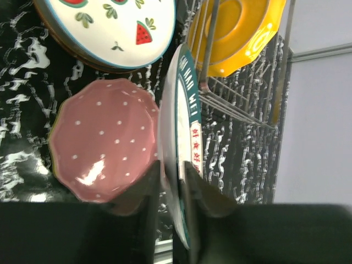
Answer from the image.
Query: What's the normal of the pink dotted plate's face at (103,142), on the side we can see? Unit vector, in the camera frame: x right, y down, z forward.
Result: (0.73, 0.09, -0.68)
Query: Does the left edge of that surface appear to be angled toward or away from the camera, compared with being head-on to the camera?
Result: Toward.
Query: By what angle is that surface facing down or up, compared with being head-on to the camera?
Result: Down by 8°.
